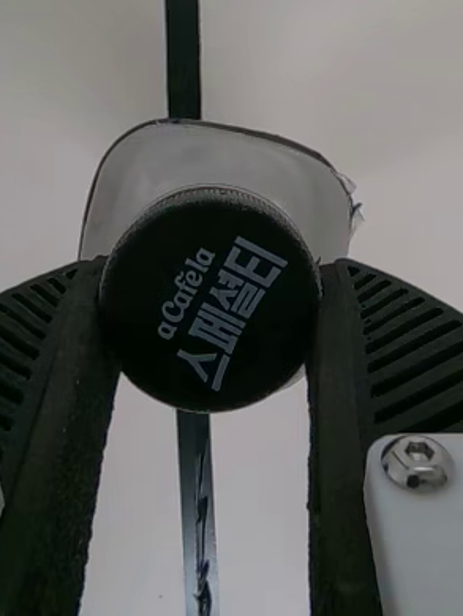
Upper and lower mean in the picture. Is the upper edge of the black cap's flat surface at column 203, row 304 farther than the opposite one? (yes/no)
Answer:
No.
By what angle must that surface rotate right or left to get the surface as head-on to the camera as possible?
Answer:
Turn it 5° right.
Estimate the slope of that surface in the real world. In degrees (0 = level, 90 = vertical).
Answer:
16°.
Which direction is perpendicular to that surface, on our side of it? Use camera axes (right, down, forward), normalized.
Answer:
x=-0.04, y=0.36, z=-0.93
